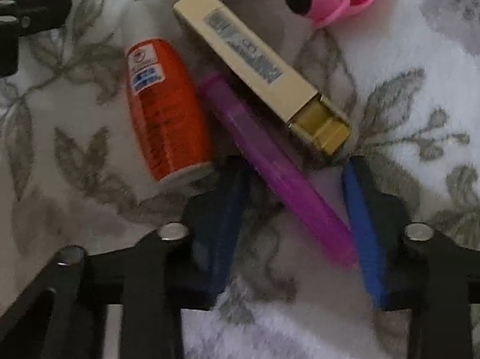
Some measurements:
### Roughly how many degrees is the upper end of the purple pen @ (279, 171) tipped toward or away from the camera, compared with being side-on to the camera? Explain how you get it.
Ends: upper (205, 77); lower (357, 261)
Axis, lower to upper (right, down, forward): [-0.61, -0.79, 0.11]
Result: 4° away from the camera

